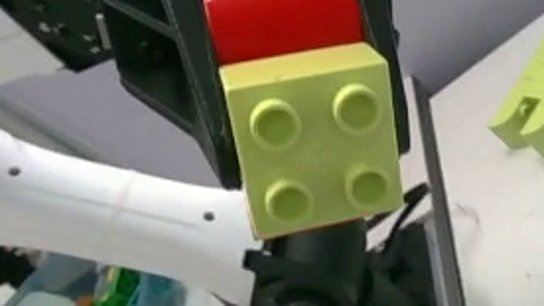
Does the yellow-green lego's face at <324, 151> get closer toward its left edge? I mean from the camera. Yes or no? yes
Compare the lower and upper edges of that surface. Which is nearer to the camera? the upper edge
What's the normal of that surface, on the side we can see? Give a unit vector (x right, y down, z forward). [0.09, 0.25, -0.96]
